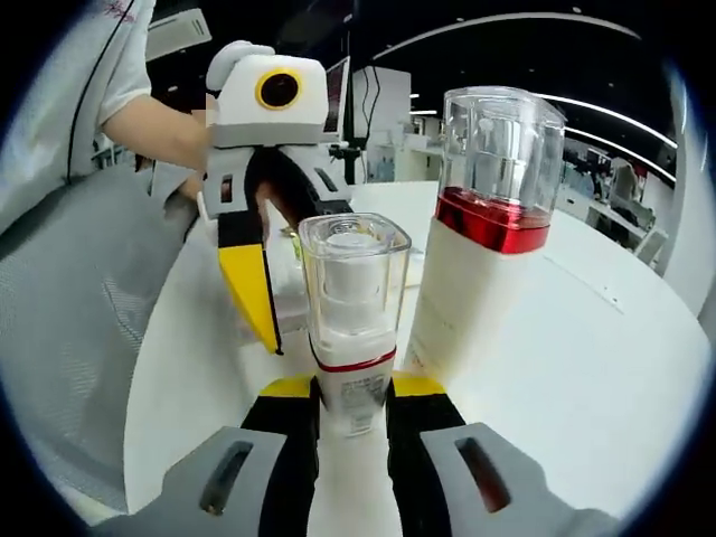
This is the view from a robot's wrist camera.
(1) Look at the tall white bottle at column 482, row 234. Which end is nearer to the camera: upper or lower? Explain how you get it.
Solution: Ends: lower column 432, row 378; upper column 498, row 85
Axis, upper to lower (right, down, forward): [-0.11, 0.92, 0.38]
Result: upper
